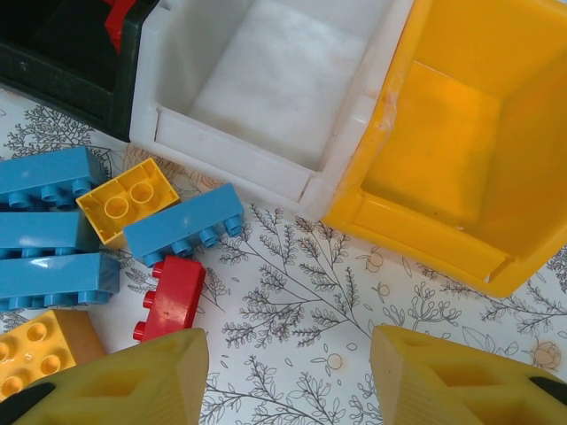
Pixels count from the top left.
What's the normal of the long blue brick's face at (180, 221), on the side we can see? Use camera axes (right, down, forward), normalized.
(0.13, -0.28, -0.95)

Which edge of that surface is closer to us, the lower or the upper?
lower

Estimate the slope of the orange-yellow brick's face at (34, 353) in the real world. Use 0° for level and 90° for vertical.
3°

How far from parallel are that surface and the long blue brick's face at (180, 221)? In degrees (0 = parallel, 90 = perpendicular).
3°

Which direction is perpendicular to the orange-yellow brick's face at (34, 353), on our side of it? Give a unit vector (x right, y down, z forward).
(0.14, -0.32, -0.94)

